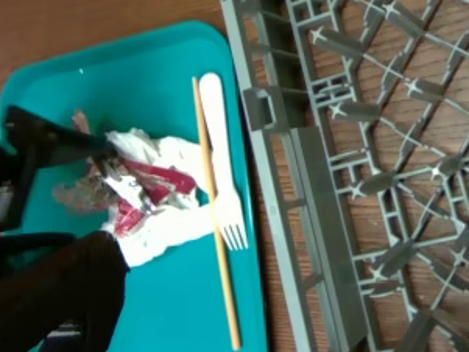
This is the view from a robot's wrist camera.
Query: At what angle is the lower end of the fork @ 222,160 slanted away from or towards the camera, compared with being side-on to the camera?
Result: towards the camera by 4°
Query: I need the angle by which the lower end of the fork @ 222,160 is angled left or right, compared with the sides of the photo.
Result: right by 8°
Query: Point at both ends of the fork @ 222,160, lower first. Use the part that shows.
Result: 235,250 and 209,73
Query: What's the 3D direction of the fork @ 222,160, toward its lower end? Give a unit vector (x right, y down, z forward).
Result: [0.16, 0.99, -0.03]
